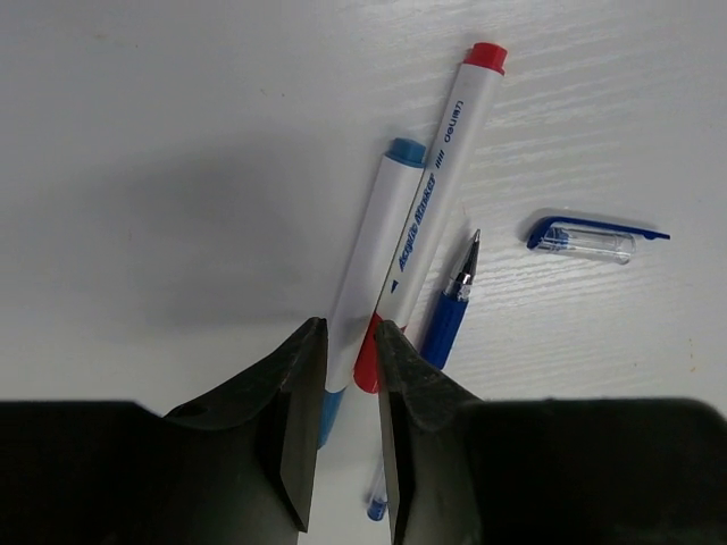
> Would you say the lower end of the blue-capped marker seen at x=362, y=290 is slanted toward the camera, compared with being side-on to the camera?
no
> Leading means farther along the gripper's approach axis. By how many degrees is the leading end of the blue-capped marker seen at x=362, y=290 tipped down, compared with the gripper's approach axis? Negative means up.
-61
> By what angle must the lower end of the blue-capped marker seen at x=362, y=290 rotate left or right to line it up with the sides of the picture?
turn it right by 16 deg
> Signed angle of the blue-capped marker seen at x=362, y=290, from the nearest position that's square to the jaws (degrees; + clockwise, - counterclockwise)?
18
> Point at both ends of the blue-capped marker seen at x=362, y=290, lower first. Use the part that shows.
x=316, y=445 and x=407, y=138
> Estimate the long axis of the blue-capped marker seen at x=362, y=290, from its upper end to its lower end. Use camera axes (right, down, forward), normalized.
[-0.26, 0.90, 0.35]
